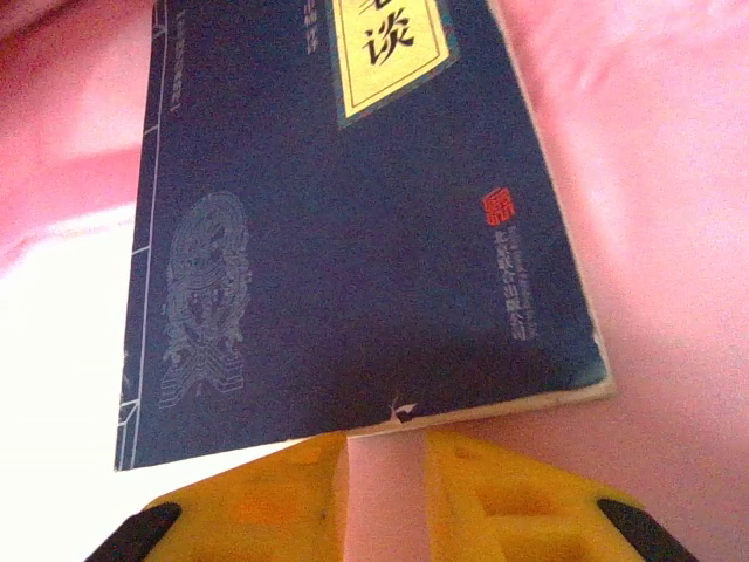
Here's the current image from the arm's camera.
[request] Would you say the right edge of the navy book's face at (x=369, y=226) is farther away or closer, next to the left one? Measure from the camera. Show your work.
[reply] Normal (right, down, forward): [-0.45, -0.26, -0.85]
Result: Closer
